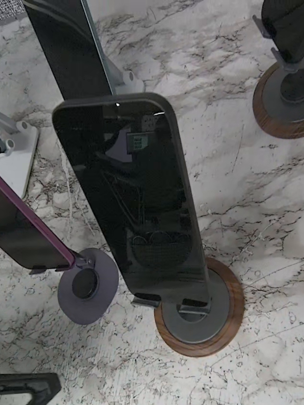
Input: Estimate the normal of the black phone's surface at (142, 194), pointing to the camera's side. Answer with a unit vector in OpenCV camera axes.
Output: (-0.33, 0.59, -0.73)
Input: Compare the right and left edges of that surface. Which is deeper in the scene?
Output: Left.
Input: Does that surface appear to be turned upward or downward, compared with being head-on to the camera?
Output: Down.
